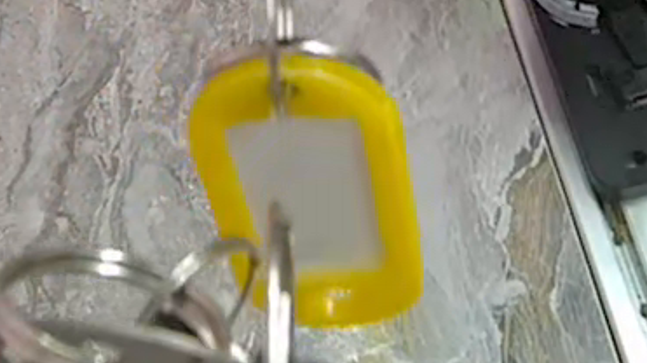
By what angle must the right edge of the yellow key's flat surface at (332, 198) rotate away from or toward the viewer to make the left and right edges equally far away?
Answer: Turn it toward the viewer by 1 degree.
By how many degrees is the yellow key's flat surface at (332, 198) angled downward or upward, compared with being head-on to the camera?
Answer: Downward by 47 degrees.
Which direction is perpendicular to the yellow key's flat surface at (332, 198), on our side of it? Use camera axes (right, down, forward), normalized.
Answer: (0.01, 0.73, -0.69)
